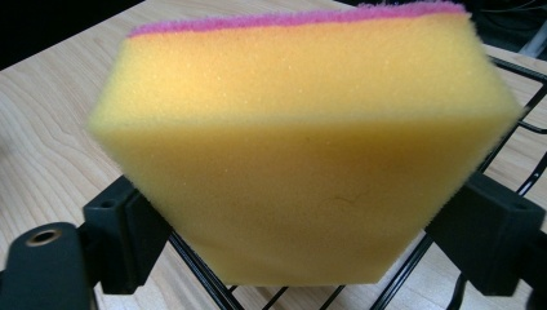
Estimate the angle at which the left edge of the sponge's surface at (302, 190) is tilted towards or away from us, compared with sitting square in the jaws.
away by 3°

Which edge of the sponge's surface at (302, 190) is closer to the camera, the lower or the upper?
upper

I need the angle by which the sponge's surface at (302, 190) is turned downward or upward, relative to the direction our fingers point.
down by 35°

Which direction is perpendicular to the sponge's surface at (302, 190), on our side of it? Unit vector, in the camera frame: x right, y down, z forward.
(-0.05, 0.80, -0.60)

